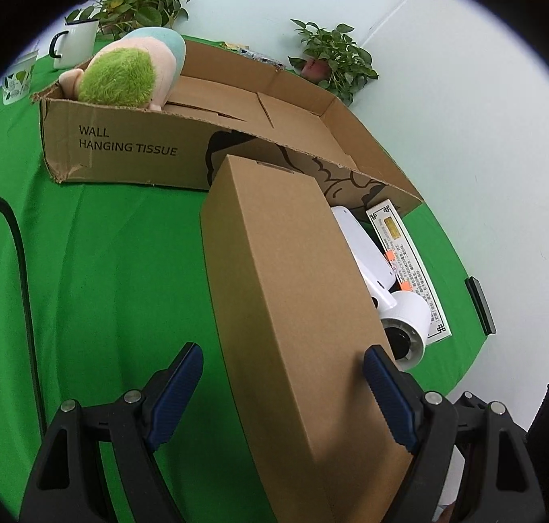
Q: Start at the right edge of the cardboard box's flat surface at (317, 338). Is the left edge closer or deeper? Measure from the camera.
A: Closer
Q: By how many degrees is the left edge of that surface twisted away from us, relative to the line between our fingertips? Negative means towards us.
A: -22
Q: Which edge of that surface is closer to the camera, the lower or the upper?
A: Lower
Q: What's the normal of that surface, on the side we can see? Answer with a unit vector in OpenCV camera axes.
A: x=0.37, y=-0.55, z=-0.75
